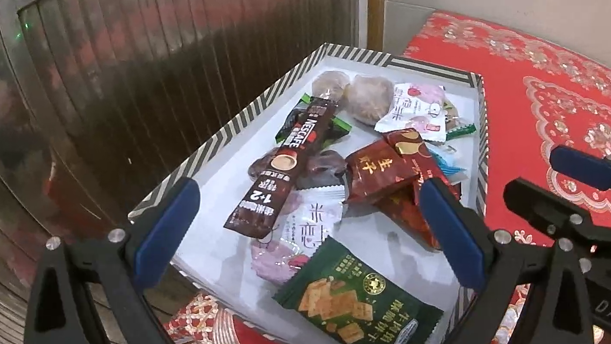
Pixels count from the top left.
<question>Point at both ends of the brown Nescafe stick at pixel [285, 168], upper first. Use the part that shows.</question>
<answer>[328, 97] and [241, 238]</answer>
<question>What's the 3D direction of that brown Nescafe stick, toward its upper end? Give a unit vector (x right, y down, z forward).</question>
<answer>(0.35, -0.66, 0.67)</answer>
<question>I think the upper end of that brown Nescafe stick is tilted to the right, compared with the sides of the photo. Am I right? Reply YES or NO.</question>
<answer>YES</answer>
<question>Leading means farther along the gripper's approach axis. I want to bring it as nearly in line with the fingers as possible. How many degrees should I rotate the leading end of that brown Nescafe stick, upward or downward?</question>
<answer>Turn it 14 deg downward</answer>
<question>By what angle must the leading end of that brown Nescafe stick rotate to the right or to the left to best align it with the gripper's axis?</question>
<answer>Turn it 21 deg to the left</answer>
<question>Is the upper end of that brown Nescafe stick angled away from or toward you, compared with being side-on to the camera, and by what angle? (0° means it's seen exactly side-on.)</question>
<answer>45 deg away from me</answer>
